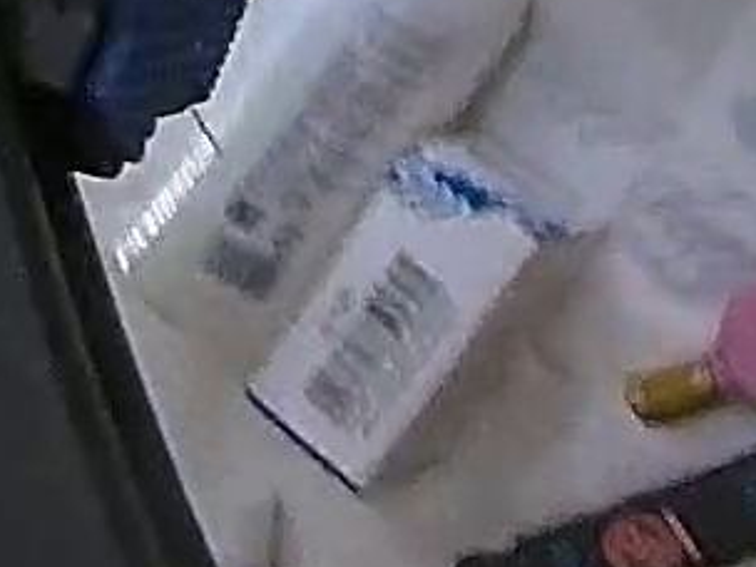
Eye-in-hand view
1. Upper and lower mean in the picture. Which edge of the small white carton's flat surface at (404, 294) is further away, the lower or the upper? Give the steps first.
Normal (right, down, forward): x=-0.53, y=0.11, z=-0.84
Result: Lower
